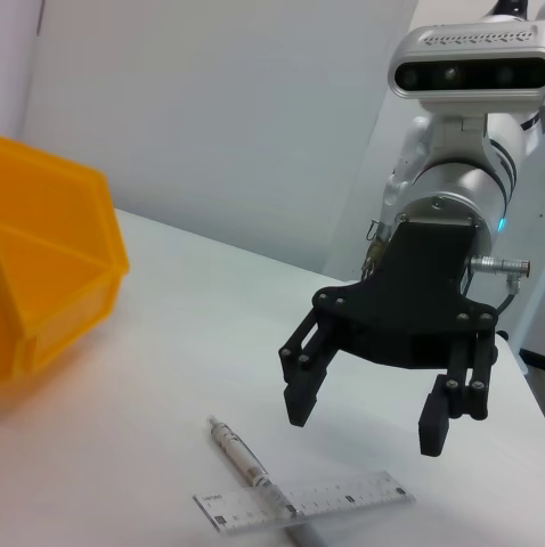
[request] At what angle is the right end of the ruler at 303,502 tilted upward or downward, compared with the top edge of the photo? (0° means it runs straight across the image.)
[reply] 10 degrees up
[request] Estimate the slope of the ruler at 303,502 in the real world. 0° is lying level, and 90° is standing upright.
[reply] 7 degrees
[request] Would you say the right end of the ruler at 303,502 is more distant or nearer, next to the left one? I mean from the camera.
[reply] more distant
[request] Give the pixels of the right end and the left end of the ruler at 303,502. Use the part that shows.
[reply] 411,484 and 196,521
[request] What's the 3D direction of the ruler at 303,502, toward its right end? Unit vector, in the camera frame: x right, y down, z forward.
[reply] x=0.71, y=0.11, z=0.70
